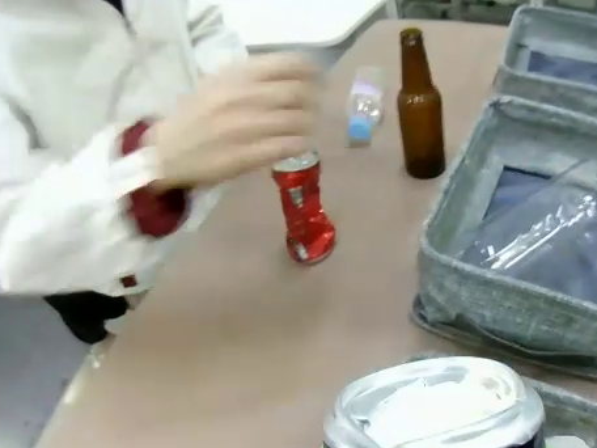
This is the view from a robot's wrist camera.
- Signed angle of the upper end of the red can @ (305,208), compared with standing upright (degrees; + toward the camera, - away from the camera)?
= -5
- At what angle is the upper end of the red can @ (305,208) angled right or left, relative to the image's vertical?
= Left by 12 degrees
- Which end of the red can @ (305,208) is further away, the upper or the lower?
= The lower end
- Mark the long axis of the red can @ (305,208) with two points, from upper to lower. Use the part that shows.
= (294,154) and (316,262)
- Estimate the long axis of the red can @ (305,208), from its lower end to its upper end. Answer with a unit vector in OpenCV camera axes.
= (-0.18, -0.77, -0.61)
